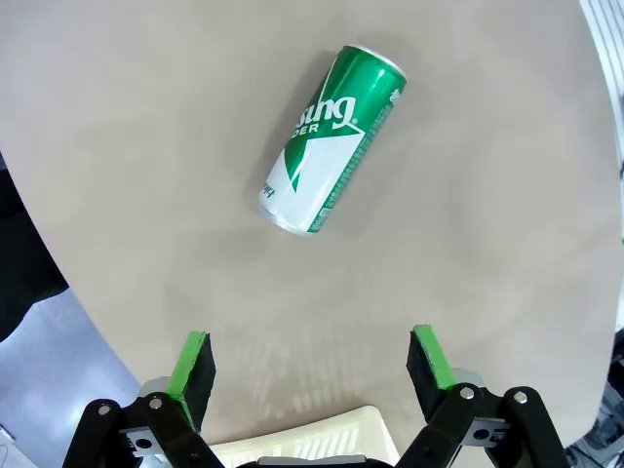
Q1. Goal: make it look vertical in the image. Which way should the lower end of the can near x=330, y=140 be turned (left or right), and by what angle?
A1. turn it 29° right

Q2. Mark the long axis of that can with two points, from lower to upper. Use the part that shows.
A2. x=283, y=228 and x=379, y=54

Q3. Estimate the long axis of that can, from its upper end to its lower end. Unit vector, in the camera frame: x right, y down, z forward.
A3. x=-0.46, y=0.83, z=0.32

